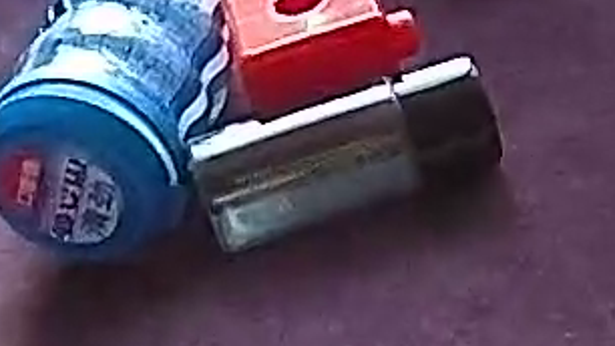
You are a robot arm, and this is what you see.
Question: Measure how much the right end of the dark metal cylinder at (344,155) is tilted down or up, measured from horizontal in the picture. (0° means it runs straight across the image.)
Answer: Up by 18 deg.

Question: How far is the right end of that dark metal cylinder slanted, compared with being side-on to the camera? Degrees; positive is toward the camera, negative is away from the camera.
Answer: -2

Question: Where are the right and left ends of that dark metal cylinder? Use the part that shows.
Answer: (493,108) and (196,205)

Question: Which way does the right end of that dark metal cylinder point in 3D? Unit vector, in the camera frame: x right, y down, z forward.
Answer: [0.95, -0.31, 0.00]

